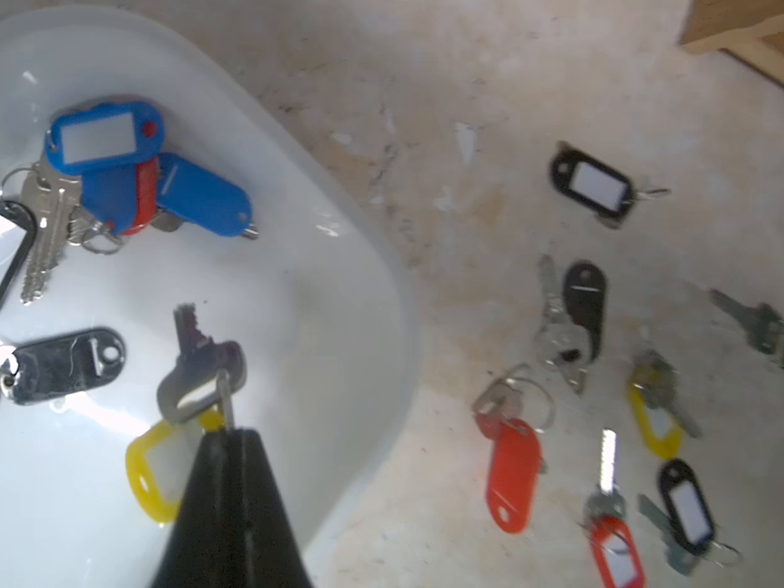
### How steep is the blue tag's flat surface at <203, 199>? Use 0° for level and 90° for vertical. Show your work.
Normal (right, down, forward): [0.56, 0.24, -0.79]
Up: [0.49, 0.17, -0.86]
Result: 7 degrees

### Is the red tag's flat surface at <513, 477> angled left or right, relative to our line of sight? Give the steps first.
Normal (right, down, forward): [0.44, 0.20, -0.88]
Result: Right

